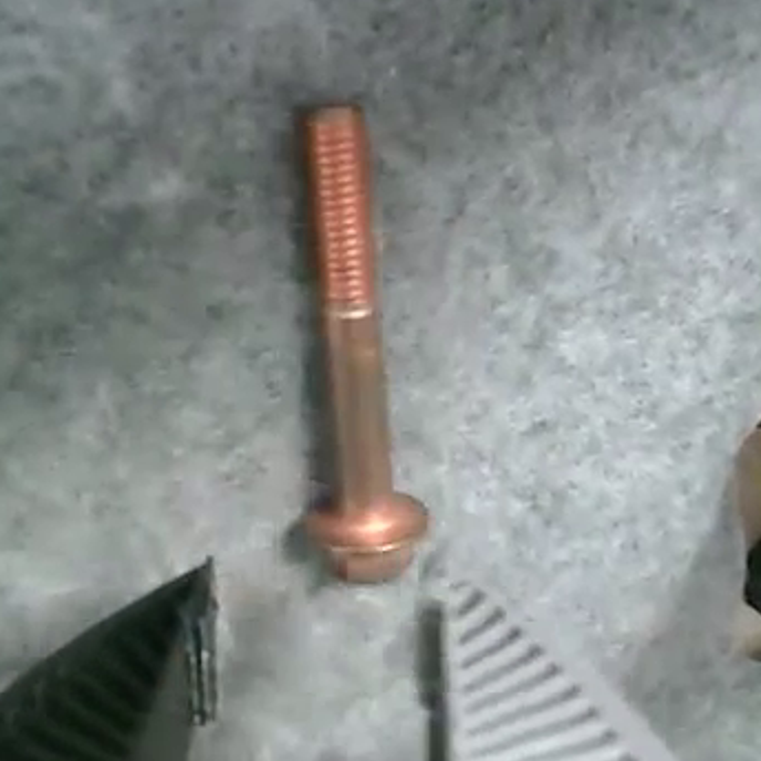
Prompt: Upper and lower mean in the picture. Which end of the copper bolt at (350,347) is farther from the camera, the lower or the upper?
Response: the lower end

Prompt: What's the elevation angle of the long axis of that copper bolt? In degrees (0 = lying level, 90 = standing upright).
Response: 4°

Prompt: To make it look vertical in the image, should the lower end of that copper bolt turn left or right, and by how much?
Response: turn it left by 5°

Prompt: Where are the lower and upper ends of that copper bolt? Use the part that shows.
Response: (369,581) and (331,105)

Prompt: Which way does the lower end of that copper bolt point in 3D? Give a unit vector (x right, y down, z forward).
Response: (0.06, 0.92, 0.39)

